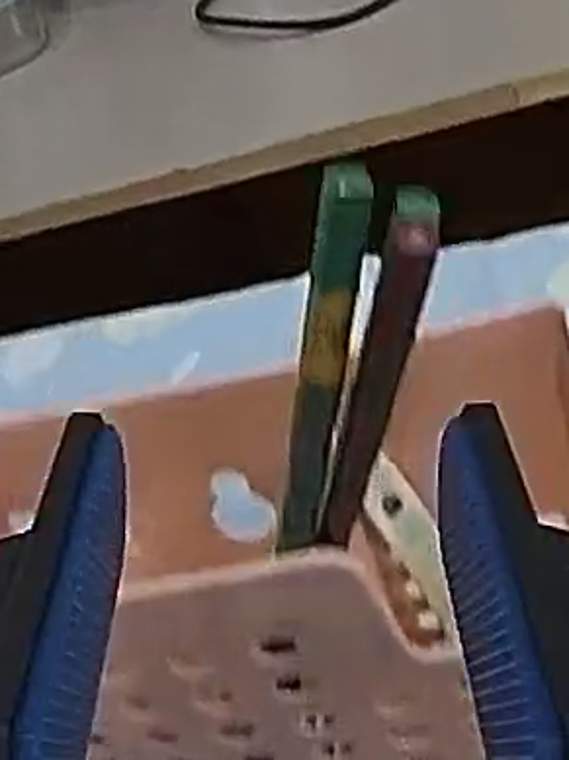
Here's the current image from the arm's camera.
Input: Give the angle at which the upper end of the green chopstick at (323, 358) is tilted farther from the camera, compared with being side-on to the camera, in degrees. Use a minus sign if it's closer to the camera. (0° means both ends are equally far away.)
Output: -42
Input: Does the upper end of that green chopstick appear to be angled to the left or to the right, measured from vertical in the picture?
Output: To the right.
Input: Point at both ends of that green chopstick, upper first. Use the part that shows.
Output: (352, 162) and (292, 554)
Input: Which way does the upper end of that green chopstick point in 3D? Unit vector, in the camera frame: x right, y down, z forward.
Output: (0.10, -0.74, -0.67)
